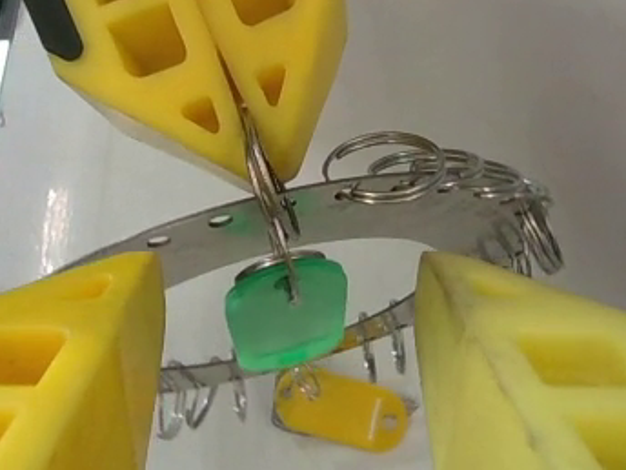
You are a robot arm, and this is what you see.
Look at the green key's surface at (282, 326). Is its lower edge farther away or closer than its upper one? farther away
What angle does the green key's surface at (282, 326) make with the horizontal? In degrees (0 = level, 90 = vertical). 61°
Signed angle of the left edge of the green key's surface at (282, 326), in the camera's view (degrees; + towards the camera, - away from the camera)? 1
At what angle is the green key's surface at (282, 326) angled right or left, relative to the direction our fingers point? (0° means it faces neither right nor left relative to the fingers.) 1° right
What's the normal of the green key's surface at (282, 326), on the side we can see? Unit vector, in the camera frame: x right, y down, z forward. [0.05, 0.67, -0.74]
